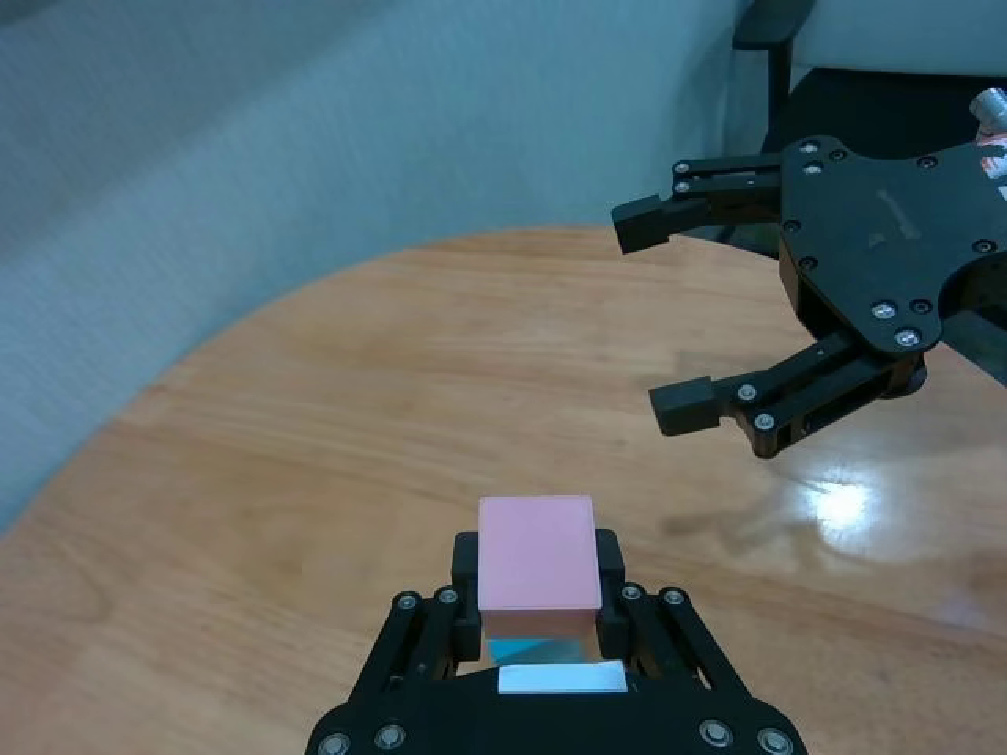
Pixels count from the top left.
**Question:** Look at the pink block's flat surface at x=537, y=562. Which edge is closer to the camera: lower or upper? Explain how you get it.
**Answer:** Normal (right, down, forward): x=-0.03, y=-0.58, z=-0.81
Result: lower

